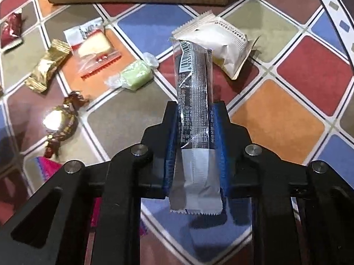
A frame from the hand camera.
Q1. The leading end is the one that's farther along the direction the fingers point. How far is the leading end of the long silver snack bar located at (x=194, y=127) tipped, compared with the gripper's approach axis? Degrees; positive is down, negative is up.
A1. -35

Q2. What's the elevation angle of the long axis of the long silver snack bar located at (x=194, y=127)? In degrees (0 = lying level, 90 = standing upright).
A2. 1 deg.

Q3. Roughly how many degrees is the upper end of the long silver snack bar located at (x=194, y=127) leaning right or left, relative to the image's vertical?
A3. 2 deg left.

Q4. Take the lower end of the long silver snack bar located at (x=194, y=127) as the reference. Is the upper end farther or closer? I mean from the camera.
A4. Farther.

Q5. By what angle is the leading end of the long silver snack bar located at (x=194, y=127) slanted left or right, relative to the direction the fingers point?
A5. 2 deg left.

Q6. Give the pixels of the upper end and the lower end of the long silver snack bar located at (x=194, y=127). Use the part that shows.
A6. (x=191, y=38) and (x=197, y=214)

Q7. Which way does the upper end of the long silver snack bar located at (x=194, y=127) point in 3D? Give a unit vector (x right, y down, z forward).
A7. (0.01, -0.95, 0.32)

